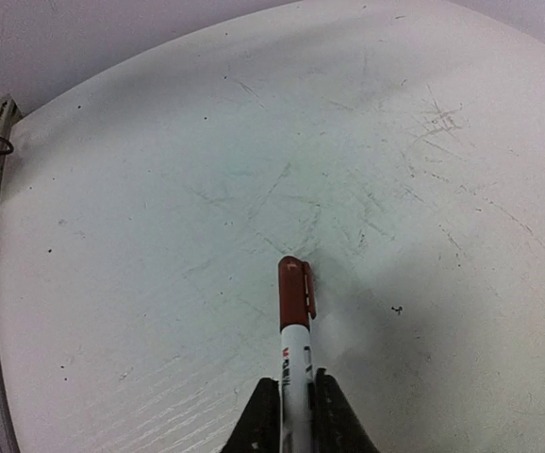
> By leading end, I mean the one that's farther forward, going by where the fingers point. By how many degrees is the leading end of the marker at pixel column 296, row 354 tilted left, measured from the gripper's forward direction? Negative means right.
-1
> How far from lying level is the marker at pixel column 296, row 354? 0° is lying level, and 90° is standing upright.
32 degrees
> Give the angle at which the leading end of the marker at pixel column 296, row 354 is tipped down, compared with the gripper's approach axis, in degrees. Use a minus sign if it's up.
5
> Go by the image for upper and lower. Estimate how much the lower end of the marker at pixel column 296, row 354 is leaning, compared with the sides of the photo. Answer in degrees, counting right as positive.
0
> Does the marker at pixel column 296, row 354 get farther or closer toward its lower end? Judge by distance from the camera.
closer
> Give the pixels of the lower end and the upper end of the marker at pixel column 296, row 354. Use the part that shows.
column 296, row 452 and column 297, row 257
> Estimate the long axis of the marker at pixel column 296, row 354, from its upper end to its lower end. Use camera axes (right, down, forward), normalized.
[-0.07, 0.37, -0.93]
